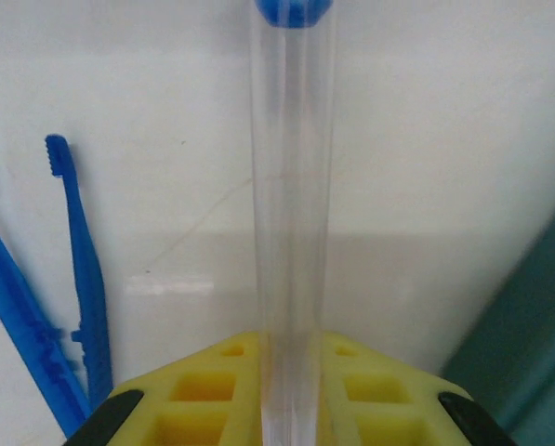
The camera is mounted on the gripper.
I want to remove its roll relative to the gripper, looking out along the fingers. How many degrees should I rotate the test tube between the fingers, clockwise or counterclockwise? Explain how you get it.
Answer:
Ends: upper column 291, row 0; lower column 292, row 445
Axis, lower to upper (right, down, forward): [-0.01, -0.97, -0.22]
Fingers: [0.03, -0.45, 0.89]
Result: turn it 1° clockwise
